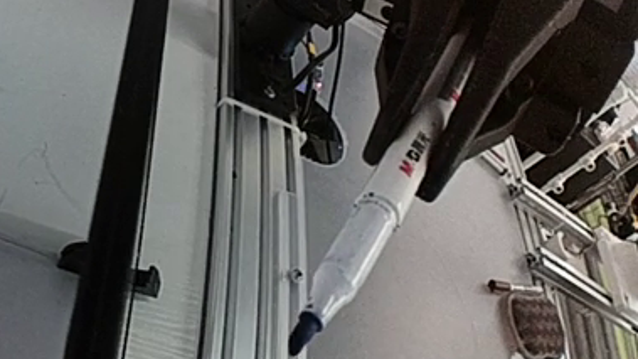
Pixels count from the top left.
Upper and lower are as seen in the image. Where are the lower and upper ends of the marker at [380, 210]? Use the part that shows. [289, 353] and [457, 59]
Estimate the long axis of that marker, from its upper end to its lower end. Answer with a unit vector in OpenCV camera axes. [-0.45, 0.61, -0.65]
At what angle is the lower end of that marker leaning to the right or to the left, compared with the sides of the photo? to the left by 30°
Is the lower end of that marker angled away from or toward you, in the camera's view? toward me
